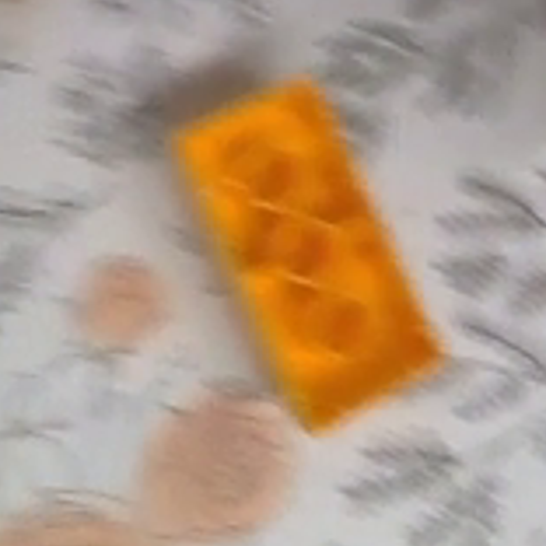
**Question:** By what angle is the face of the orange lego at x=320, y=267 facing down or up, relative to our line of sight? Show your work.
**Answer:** Normal (right, down, forward): x=0.17, y=0.00, z=-0.99
Result: 0 deg

